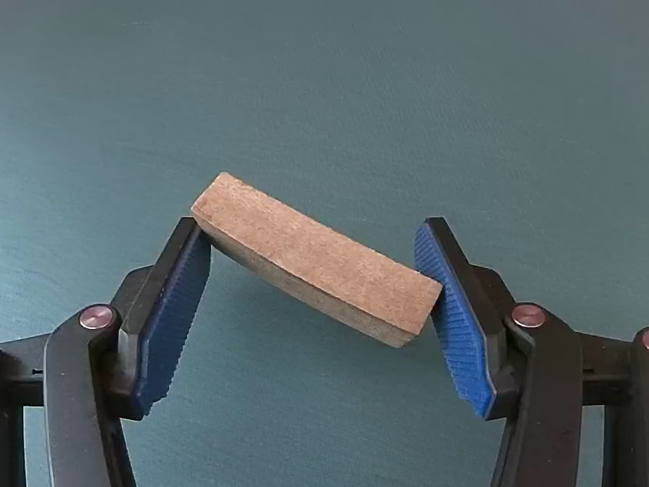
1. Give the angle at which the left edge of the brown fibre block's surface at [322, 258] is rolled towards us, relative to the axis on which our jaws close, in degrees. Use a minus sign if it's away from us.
-1
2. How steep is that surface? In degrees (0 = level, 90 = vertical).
8°
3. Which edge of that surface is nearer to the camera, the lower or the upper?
Lower
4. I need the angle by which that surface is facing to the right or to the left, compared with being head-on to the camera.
0°
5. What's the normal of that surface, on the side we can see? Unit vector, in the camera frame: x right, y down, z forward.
(0.00, -0.32, -0.95)
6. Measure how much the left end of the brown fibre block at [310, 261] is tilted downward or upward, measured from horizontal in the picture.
30° up
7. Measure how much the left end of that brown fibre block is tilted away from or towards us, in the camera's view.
10° away
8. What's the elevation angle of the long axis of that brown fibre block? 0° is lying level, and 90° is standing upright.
4°
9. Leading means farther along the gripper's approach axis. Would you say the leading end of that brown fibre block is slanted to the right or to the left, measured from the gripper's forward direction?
Left
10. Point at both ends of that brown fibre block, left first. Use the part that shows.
[200, 192] and [424, 324]
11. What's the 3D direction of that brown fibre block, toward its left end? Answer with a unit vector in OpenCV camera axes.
(-0.85, -0.50, 0.15)
